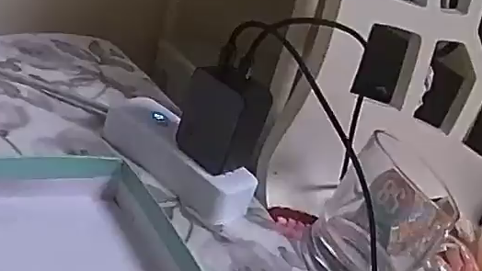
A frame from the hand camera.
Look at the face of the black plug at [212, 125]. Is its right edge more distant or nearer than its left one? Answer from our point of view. Nearer
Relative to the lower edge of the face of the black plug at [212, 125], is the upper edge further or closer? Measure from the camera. Closer
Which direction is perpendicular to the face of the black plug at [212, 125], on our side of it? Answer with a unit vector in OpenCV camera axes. x=-0.52, y=0.19, z=-0.83
